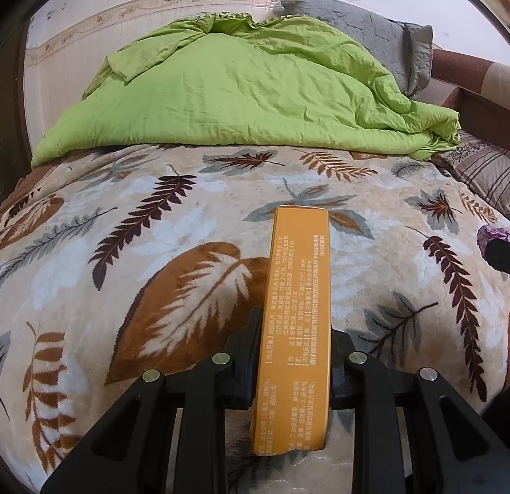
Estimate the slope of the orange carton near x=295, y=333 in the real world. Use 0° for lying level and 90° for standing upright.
18 degrees.
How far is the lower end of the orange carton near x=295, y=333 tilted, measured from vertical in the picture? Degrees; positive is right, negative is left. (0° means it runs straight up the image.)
-3
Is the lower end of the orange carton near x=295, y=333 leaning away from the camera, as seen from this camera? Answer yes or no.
No.
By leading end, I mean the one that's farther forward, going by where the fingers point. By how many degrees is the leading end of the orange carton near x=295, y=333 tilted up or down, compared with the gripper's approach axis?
45 degrees up.
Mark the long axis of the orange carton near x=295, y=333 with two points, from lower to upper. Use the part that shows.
x=287, y=457 and x=301, y=206
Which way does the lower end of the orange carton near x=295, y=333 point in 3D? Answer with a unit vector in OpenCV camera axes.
(-0.14, 0.85, -0.51)
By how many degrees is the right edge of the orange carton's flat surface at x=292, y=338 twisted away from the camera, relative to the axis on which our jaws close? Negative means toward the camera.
-1
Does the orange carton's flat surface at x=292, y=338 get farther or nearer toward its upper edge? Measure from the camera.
Farther.
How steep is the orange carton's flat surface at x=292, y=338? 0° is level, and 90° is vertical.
20 degrees.
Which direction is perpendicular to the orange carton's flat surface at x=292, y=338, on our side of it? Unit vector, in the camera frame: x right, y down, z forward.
(-0.14, -0.52, -0.84)
